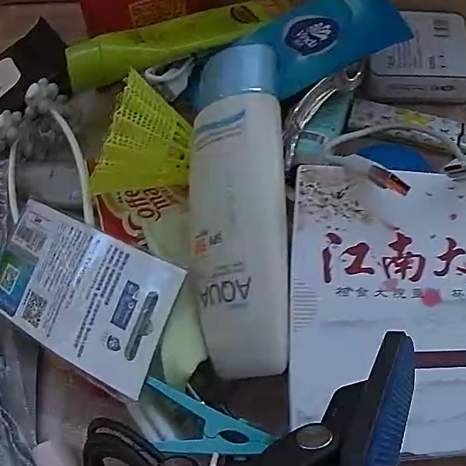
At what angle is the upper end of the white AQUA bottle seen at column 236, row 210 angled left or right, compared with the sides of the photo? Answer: left by 3°
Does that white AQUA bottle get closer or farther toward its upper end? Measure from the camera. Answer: farther
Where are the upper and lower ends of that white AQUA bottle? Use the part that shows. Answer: column 237, row 43 and column 254, row 376
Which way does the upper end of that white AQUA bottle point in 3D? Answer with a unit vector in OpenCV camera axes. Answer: [-0.06, -0.96, 0.27]
